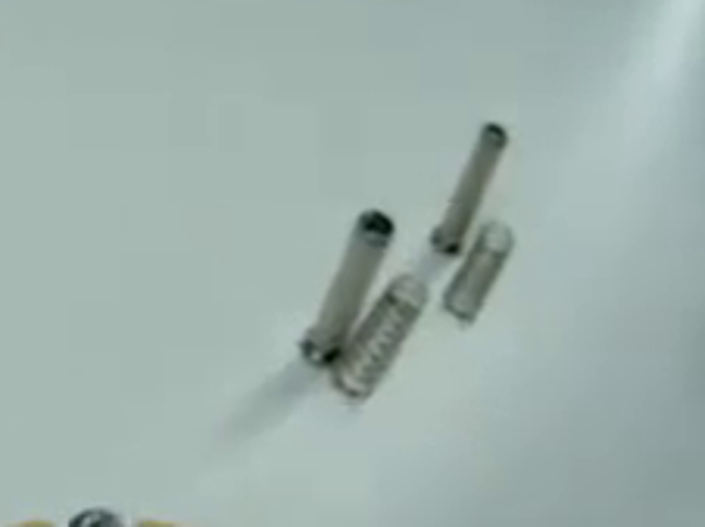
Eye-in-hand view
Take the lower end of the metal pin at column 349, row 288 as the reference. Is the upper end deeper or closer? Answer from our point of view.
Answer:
Closer
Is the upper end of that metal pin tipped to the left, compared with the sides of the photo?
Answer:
No
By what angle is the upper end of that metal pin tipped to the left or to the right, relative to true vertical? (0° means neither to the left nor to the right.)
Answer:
0 degrees
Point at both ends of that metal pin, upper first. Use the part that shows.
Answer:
column 380, row 212 and column 315, row 362
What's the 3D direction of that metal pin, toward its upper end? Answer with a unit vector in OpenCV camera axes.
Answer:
(0.29, -0.69, -0.66)
